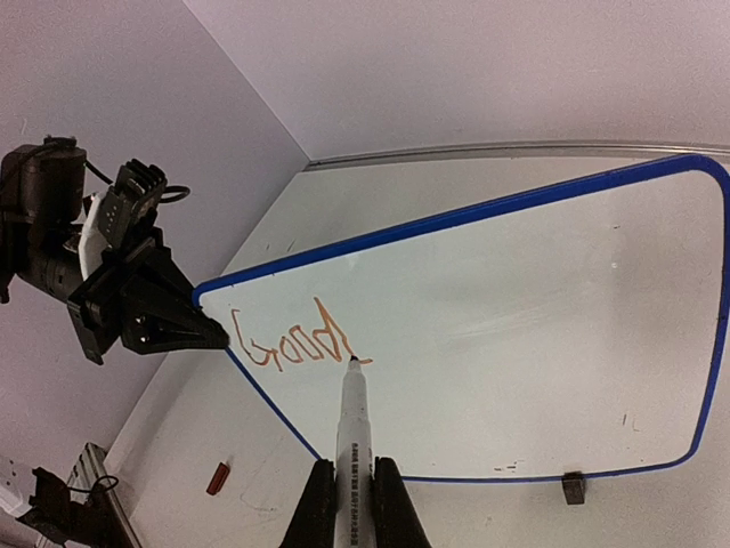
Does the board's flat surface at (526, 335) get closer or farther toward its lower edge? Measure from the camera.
farther

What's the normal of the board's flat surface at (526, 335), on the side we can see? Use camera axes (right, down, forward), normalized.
x=-0.31, y=0.55, z=-0.77

